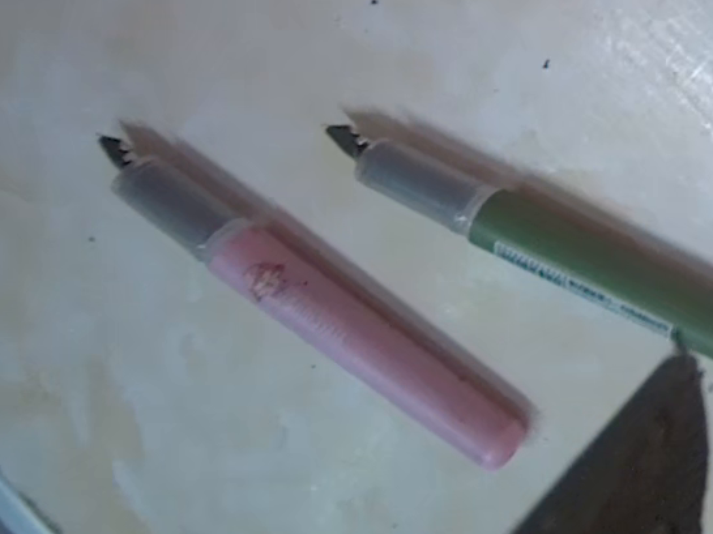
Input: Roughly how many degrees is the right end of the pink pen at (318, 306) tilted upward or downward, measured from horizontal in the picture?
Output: 36° downward
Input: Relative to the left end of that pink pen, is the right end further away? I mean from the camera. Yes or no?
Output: No
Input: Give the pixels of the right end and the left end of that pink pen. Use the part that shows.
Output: (515, 451) and (94, 143)
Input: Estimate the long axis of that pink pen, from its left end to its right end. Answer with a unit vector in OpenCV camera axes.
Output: (0.71, 0.59, -0.38)
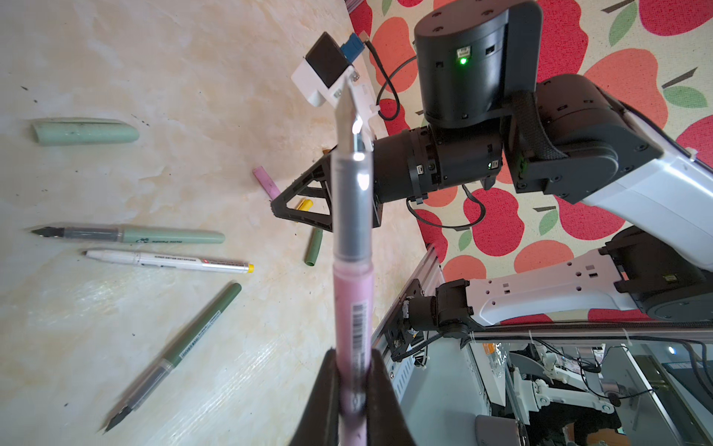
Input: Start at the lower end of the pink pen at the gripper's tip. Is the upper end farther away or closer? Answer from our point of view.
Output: Closer
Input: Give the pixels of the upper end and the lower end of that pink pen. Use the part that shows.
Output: (351, 81) and (356, 445)
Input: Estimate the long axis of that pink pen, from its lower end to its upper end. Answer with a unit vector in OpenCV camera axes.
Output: (-0.01, -0.94, -0.33)
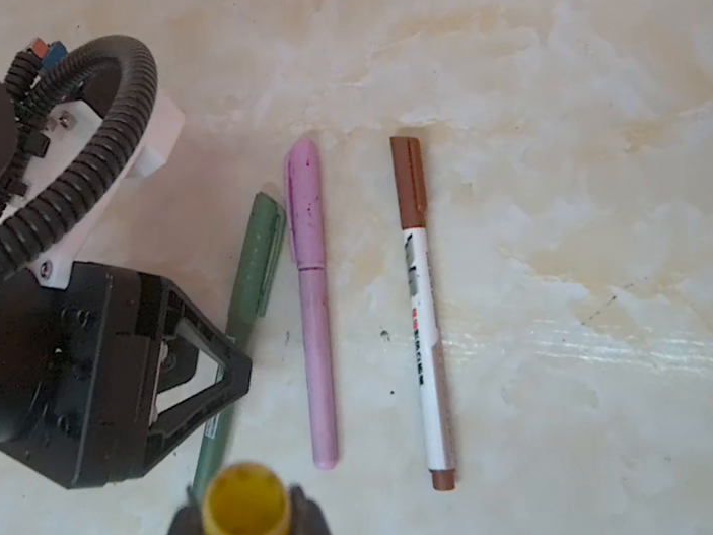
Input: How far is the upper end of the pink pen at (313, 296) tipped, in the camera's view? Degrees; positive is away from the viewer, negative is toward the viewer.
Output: 4
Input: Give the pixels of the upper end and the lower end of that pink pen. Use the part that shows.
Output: (300, 137) and (326, 469)
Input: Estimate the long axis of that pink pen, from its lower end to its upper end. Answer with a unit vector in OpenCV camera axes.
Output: (-0.09, -0.99, 0.09)
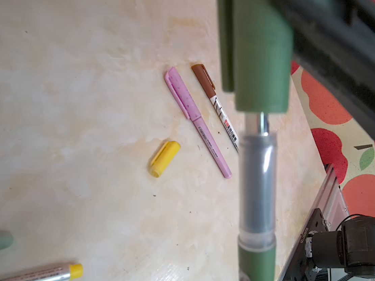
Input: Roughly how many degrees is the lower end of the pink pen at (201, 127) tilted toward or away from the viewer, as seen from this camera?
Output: 7° away from the viewer
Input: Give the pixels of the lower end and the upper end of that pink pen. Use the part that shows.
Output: (230, 177) and (167, 69)
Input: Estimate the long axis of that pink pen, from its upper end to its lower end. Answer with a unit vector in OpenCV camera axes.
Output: (0.53, 0.84, 0.13)
